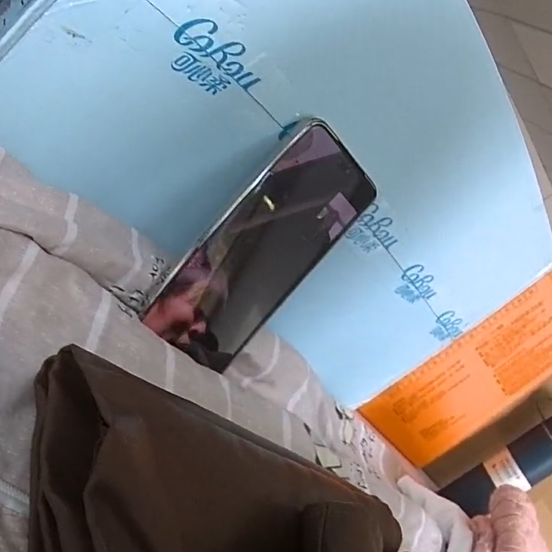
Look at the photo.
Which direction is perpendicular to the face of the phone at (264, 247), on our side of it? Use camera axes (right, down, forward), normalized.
(0.51, 0.36, -0.78)
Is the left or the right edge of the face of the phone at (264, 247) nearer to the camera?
Left.
